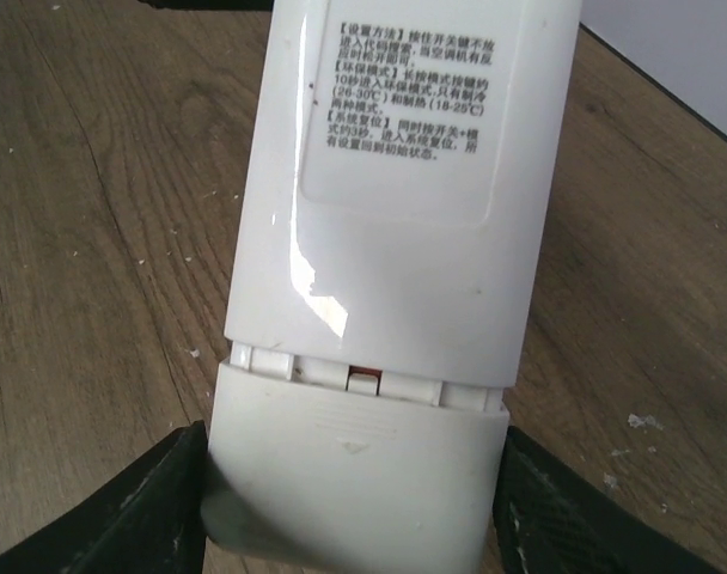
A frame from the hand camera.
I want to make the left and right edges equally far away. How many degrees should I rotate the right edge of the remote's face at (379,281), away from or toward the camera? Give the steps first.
Normal (right, down, forward): x=-0.05, y=0.00, z=-1.00
Result: Turn it away from the camera by 1°
